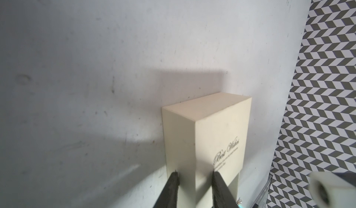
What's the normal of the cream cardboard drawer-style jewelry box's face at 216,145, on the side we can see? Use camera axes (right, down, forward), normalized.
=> (0.64, 0.19, -0.75)
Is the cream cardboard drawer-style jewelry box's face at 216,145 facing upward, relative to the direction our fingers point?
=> yes
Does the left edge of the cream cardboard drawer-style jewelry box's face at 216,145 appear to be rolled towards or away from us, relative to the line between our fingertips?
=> towards us
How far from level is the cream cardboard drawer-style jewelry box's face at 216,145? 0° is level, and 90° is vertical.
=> 2°
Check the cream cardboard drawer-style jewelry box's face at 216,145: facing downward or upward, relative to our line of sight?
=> downward
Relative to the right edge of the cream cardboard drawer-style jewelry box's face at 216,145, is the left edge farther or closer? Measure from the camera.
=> closer
